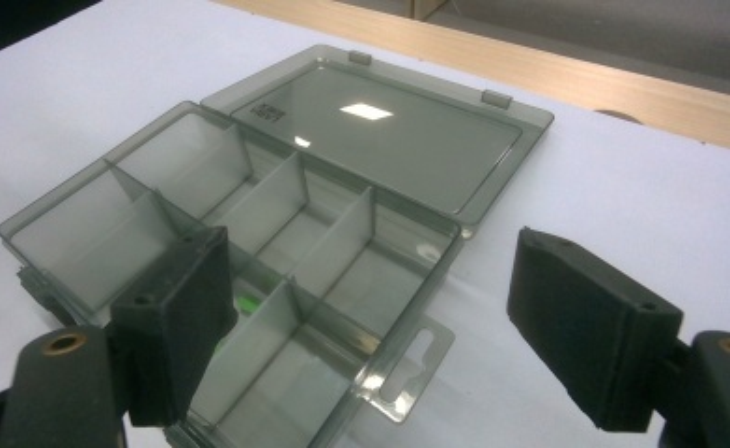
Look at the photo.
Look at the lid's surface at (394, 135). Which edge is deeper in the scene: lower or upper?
Upper
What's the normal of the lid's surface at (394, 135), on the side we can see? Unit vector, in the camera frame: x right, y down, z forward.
x=-0.03, y=-0.60, z=-0.80
